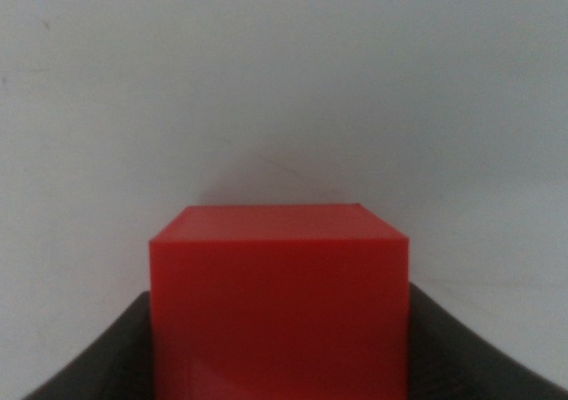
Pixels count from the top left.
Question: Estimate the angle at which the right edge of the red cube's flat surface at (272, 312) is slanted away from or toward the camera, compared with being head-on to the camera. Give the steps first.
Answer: Normal (right, down, forward): (0.07, 0.05, -1.00)
Result: 3 deg away from the camera

